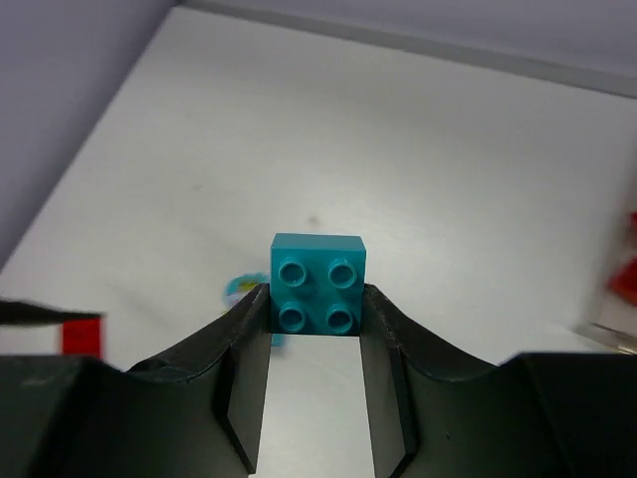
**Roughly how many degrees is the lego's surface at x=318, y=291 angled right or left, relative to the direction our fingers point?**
Left by 1°

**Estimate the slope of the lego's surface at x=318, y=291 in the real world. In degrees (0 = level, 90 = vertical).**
37°

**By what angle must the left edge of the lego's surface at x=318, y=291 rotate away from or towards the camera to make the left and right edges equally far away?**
Turn it towards the camera by 1°

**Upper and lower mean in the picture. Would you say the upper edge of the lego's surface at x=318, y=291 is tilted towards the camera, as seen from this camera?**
Yes

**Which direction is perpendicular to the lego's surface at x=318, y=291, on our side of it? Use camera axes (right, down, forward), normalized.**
x=-0.02, y=0.23, z=-0.97

